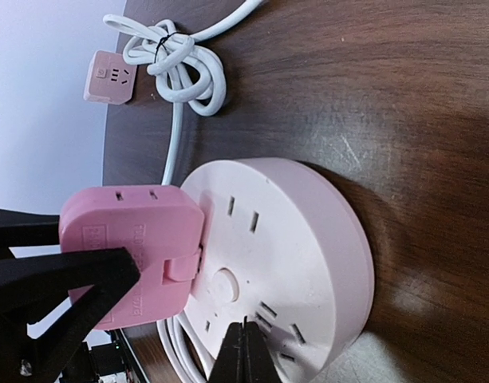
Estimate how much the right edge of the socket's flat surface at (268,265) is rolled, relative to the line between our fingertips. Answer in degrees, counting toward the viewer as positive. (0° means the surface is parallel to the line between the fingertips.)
48
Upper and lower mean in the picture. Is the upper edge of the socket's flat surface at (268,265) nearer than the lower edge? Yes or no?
Yes.
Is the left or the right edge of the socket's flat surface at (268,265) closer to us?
Right.
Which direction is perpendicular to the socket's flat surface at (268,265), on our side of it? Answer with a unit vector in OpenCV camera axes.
(-0.73, 0.07, -0.68)
